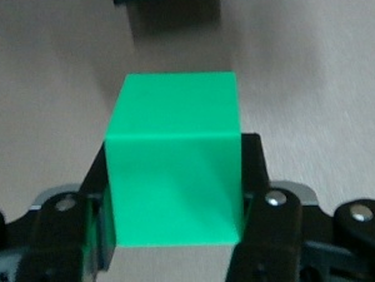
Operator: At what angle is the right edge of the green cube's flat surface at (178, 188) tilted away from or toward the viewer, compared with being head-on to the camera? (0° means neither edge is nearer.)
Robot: 5° toward
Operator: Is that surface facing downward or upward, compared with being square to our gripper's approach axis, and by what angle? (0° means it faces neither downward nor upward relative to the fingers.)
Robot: 2° down
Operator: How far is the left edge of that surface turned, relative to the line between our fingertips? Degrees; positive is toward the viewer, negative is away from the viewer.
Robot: -1
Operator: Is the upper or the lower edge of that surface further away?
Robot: Lower
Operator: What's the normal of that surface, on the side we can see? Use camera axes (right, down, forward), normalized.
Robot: (-0.06, 0.45, -0.89)
